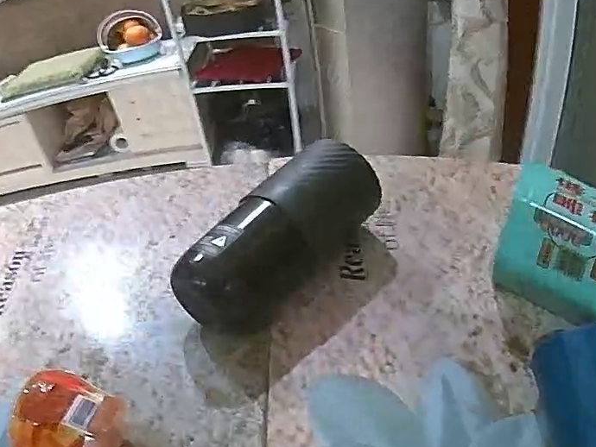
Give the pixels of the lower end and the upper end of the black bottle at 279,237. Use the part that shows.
197,322 and 362,155
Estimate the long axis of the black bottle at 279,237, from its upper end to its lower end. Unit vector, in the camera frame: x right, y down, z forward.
[-0.60, 0.63, -0.49]
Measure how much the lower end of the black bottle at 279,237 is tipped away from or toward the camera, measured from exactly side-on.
29° toward.
